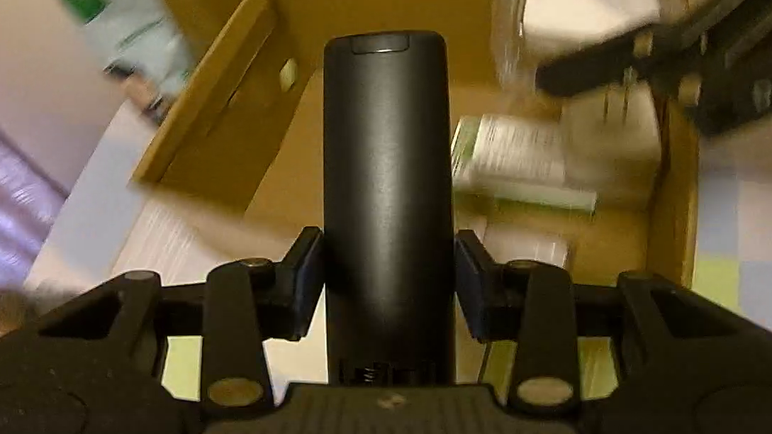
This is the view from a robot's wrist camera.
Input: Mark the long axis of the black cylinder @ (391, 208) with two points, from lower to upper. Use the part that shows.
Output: (389, 384) and (392, 31)
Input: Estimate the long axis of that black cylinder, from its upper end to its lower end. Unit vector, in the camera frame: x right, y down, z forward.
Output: [-0.01, 1.00, 0.00]
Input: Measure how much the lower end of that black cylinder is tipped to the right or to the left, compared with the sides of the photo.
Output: Left by 1°.
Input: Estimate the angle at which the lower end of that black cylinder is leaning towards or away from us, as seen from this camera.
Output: Towards by 1°.
